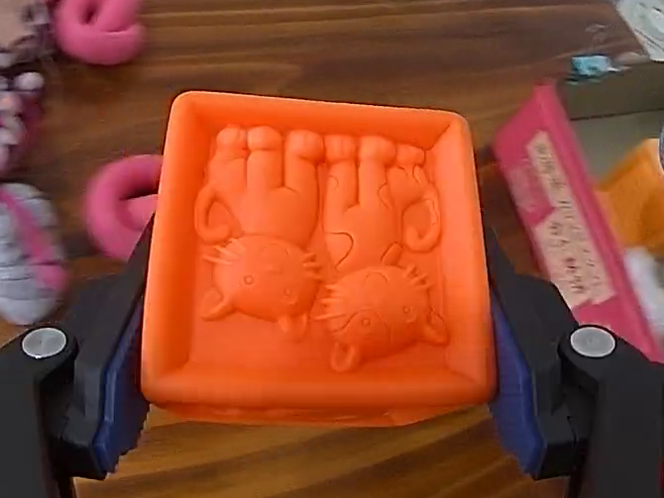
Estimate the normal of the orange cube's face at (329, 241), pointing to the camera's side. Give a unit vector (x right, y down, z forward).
(0.17, -0.29, -0.94)
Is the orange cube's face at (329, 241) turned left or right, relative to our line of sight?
Right
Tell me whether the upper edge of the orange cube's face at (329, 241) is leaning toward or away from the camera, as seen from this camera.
Away
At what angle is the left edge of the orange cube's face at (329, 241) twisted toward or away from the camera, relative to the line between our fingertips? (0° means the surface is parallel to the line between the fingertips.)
8° toward
